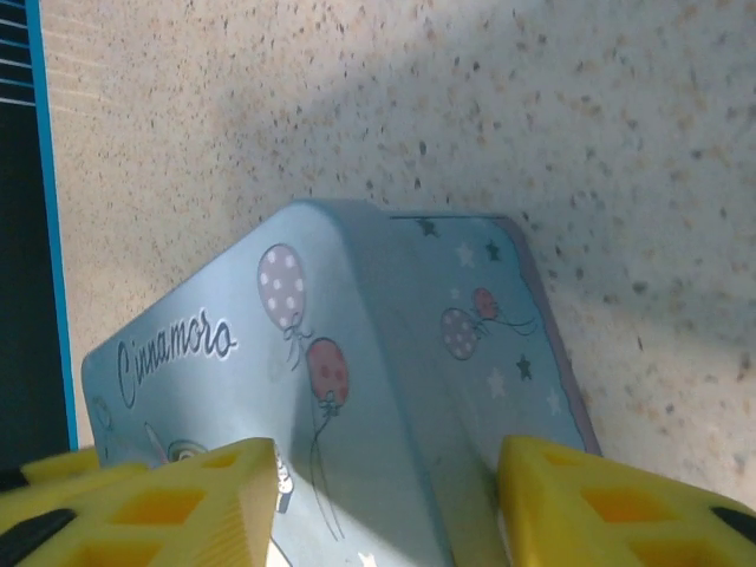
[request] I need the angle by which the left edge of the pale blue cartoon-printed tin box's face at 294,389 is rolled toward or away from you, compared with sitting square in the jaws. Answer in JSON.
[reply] {"direction": "away", "degrees": 40}
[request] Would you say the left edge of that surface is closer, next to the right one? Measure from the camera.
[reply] No.
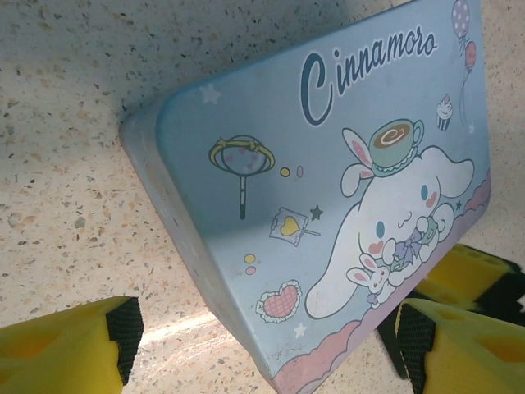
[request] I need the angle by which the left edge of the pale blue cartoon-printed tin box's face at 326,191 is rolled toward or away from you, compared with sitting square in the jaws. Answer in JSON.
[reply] {"direction": "toward", "degrees": 33}
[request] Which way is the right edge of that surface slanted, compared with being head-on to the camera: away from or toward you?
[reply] Away.
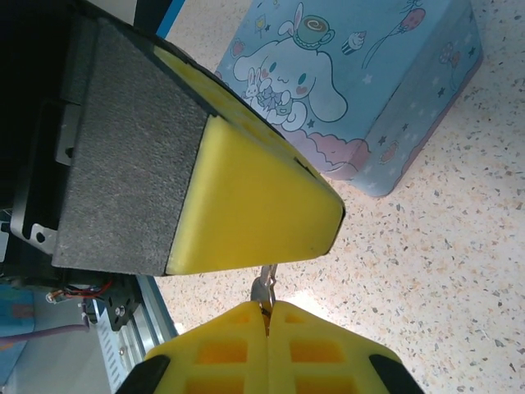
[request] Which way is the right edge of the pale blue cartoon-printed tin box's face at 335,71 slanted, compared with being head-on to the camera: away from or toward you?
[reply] Toward.
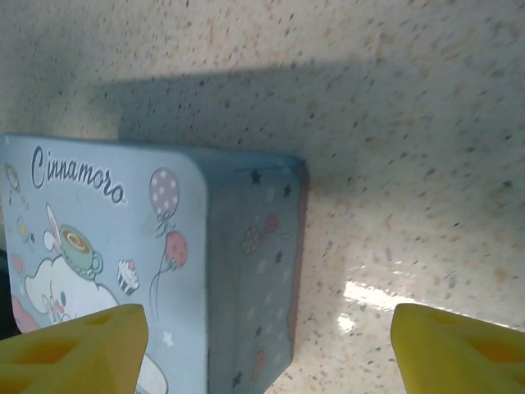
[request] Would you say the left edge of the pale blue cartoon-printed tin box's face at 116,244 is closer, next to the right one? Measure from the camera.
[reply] No.
